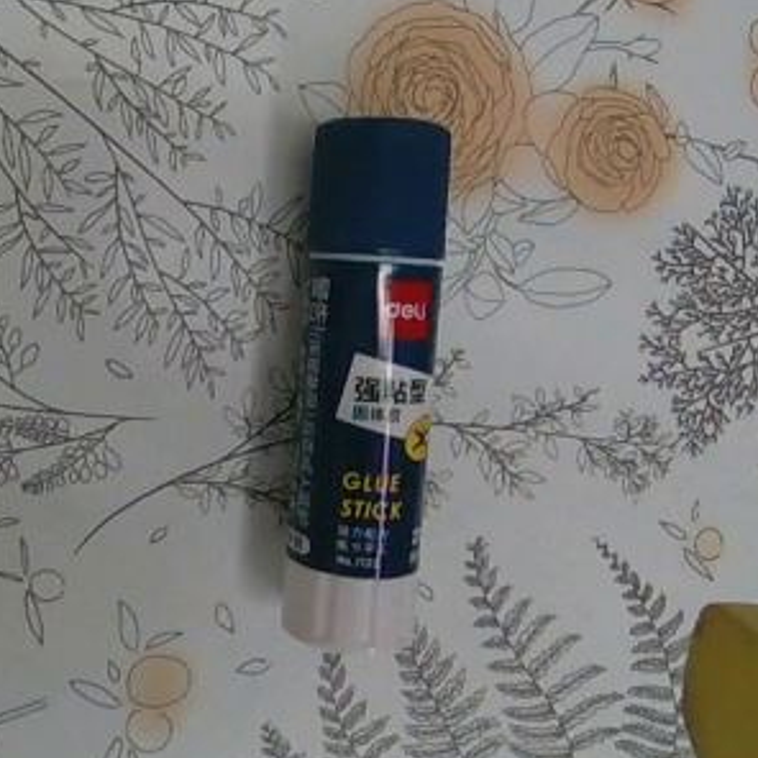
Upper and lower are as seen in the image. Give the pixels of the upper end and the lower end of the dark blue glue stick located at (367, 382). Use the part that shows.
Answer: (382, 120) and (351, 652)
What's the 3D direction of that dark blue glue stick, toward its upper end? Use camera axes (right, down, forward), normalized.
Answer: [0.06, -0.99, -0.11]
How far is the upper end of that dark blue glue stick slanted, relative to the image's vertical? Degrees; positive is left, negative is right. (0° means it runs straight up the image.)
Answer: -3
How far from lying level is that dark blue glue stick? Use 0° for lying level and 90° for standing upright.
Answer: 0°.
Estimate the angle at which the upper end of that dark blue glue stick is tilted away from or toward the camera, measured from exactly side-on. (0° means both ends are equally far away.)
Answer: 7° toward the camera.
